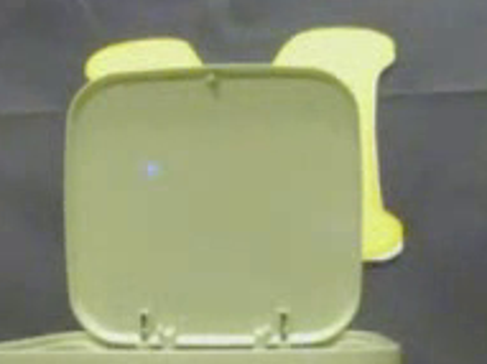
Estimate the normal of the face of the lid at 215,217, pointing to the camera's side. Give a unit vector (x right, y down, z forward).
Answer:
[-0.07, -0.09, -0.99]
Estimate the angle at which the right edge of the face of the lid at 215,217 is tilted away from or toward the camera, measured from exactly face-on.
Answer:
6 degrees toward the camera
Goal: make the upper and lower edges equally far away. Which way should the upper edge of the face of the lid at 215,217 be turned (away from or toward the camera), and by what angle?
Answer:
turn it 3 degrees toward the camera
